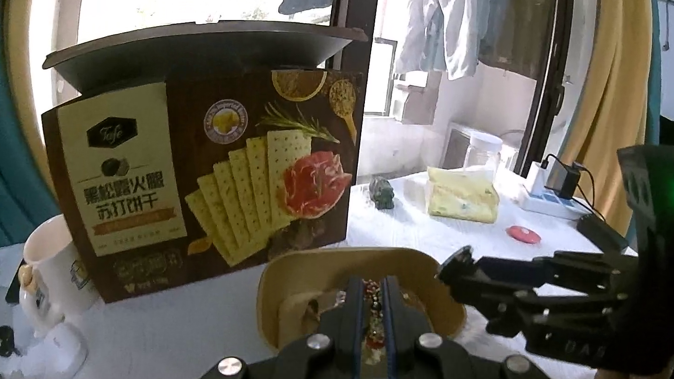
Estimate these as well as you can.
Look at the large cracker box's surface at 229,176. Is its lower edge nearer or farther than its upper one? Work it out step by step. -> Normal (right, down, forward): [0.50, 0.43, -0.75]
Result: farther
